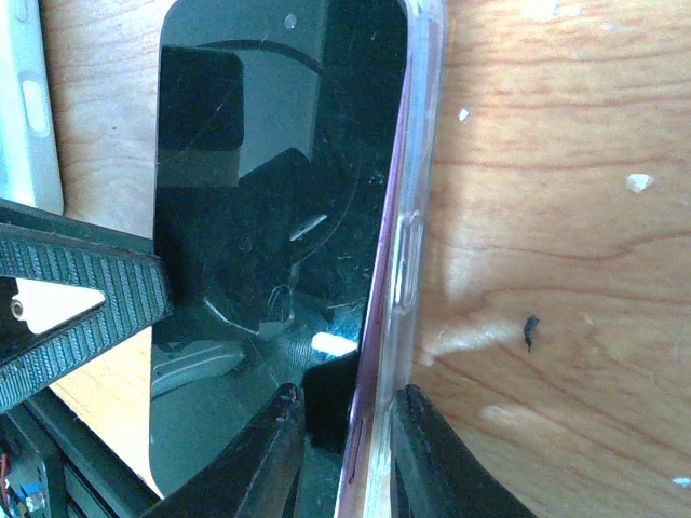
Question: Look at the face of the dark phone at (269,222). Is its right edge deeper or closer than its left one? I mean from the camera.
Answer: closer

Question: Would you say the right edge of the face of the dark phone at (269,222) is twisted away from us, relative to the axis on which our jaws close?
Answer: nope

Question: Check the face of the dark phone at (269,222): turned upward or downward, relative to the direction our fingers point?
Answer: up

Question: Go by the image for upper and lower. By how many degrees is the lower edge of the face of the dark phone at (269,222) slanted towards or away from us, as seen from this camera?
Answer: away by 7°

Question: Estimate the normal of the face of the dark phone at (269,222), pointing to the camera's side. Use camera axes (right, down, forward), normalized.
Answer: (-0.53, 0.15, -0.84)

